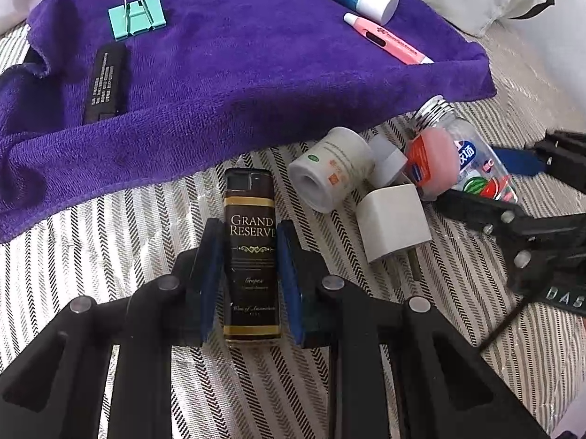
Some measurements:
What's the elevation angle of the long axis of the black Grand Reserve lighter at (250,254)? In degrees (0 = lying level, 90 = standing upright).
2 degrees

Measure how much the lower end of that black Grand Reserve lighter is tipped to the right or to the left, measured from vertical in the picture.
to the right by 2 degrees

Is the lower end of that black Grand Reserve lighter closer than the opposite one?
yes

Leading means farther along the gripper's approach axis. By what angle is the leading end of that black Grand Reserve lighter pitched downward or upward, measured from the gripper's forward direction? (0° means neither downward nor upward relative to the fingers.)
upward by 46 degrees

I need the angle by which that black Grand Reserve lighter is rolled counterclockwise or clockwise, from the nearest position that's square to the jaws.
counterclockwise by 3 degrees

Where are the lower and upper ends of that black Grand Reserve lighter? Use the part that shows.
(253,340) and (247,167)

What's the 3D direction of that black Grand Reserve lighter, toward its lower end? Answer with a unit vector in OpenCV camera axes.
x=0.09, y=0.96, z=-0.25

